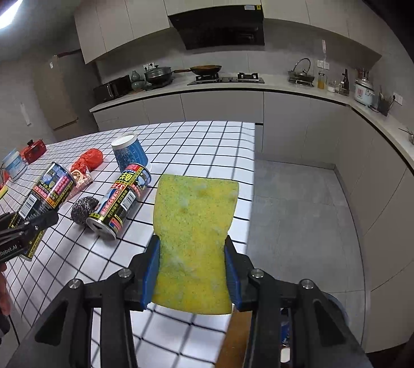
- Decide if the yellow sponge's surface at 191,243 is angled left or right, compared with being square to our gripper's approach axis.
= Left.
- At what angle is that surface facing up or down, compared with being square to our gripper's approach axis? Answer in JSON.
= {"direction": "up", "degrees": 42}
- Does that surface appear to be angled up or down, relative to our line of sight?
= Up.
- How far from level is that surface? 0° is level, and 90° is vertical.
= 19°.
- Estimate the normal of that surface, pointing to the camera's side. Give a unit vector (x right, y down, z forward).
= x=-0.05, y=-0.50, z=-0.86
